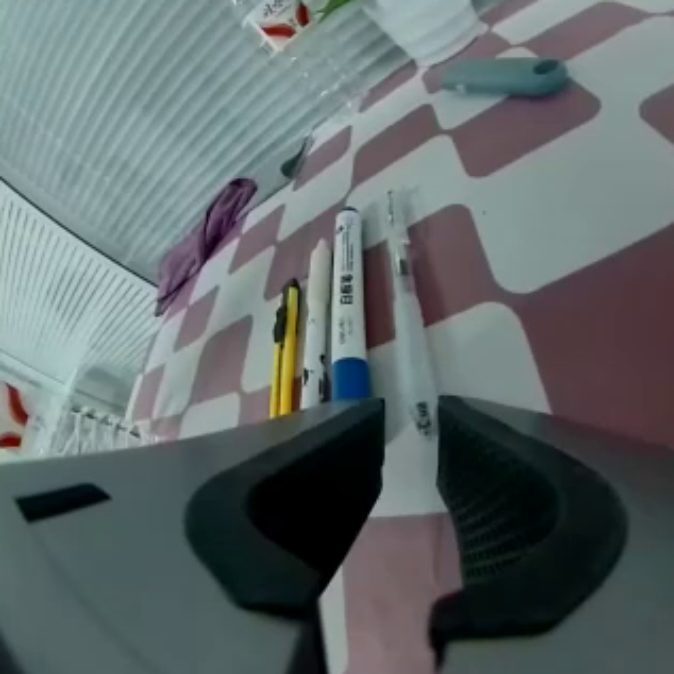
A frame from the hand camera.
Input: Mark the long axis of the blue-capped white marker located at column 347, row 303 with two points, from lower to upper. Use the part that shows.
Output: column 349, row 401 and column 347, row 209
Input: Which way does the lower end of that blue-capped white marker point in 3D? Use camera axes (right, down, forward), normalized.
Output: [0.00, 0.88, -0.47]
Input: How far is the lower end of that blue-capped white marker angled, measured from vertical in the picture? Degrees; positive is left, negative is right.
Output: 0
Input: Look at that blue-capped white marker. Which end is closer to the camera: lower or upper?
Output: Lower
